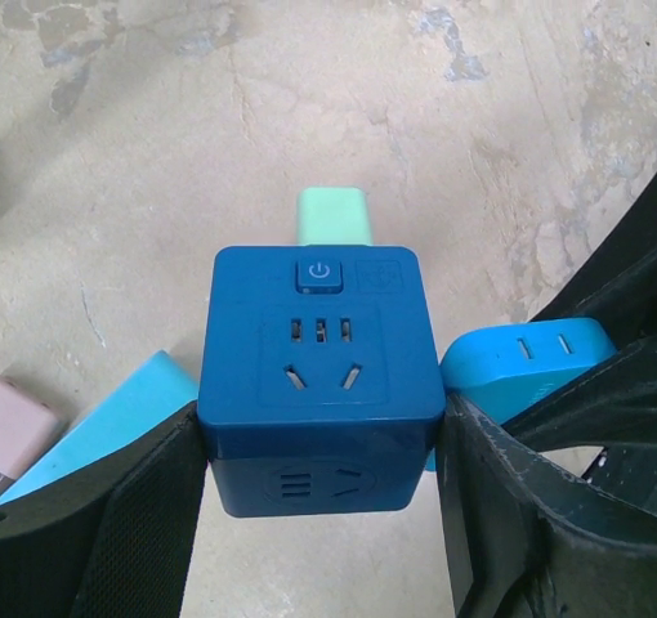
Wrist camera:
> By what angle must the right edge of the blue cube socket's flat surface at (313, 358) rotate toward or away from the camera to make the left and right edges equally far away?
0 degrees
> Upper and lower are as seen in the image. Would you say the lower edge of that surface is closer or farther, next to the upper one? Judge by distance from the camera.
closer
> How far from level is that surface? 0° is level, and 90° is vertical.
33 degrees
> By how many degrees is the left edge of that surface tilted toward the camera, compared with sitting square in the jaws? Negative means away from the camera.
3
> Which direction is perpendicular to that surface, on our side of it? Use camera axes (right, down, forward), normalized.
x=0.03, y=-0.64, z=-0.77
